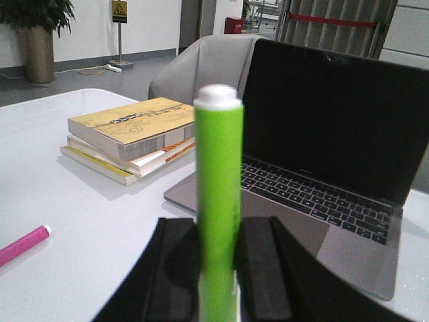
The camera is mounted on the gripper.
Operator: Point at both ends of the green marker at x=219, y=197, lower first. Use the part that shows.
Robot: x=218, y=321 and x=220, y=84
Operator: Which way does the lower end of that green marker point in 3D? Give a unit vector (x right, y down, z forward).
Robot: [0.00, 0.92, 0.40]
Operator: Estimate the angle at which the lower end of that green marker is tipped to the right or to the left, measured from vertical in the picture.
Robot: 0°.
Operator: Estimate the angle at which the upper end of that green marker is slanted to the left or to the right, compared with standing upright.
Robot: 5° to the left.
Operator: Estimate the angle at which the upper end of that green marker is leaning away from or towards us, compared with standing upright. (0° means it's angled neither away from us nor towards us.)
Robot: 5° away from us.
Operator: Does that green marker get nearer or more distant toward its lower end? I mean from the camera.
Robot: More distant.
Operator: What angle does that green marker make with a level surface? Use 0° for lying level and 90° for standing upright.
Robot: 83°.
